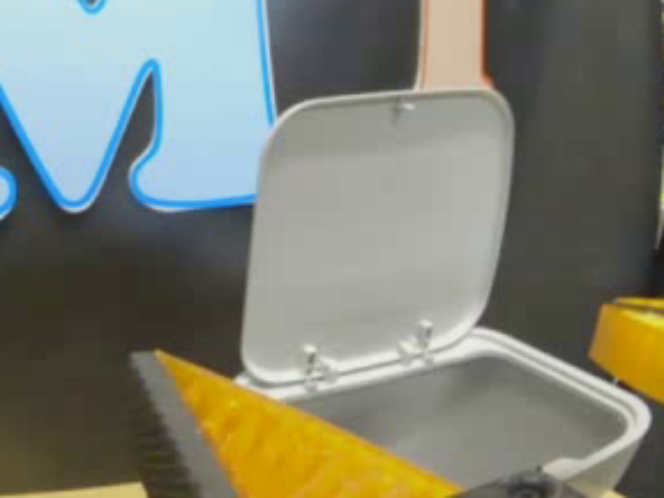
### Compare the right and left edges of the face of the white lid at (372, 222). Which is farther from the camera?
The right edge

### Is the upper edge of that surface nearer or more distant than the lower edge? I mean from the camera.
Nearer

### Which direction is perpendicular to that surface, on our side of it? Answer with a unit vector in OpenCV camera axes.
(0.52, 0.33, -0.79)

